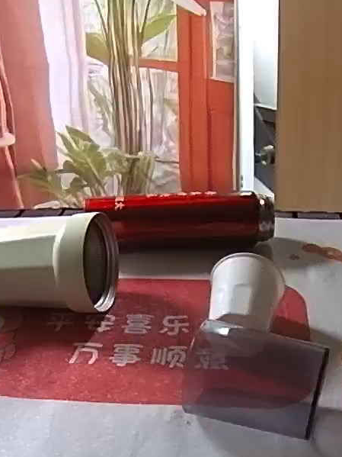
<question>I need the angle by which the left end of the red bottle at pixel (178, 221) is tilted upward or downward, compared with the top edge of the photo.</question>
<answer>0 deg</answer>
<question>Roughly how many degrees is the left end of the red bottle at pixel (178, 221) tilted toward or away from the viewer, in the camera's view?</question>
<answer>2 deg away</answer>
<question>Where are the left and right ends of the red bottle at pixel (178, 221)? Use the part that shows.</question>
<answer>(82, 222) and (274, 223)</answer>
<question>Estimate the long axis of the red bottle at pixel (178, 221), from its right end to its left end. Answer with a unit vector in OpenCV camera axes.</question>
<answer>(-1.00, 0.00, 0.04)</answer>
